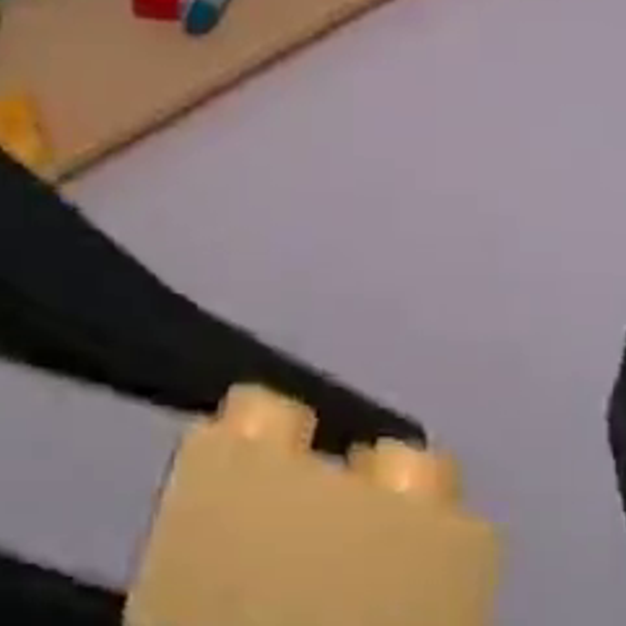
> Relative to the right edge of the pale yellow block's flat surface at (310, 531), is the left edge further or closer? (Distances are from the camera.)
Closer
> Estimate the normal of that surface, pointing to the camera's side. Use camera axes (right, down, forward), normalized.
(0.21, -0.01, -0.98)
